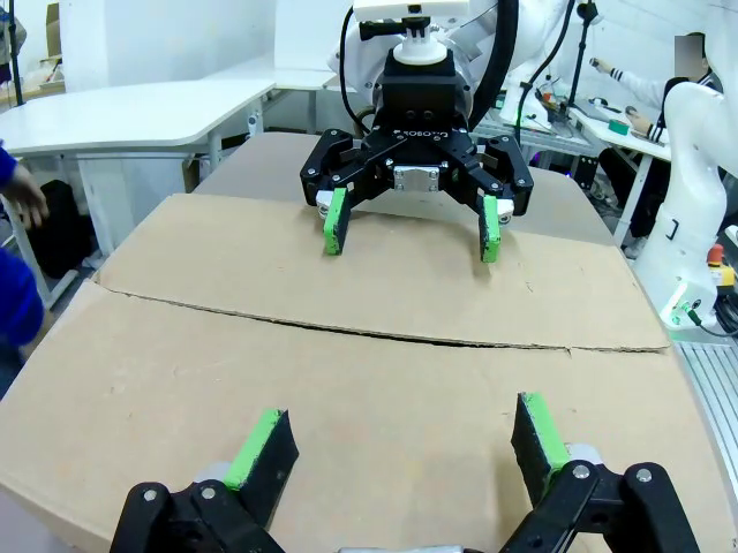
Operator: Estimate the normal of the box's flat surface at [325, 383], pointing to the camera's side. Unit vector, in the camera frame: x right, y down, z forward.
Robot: [0.08, -0.78, -0.62]
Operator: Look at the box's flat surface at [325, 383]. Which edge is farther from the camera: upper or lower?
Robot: the upper edge
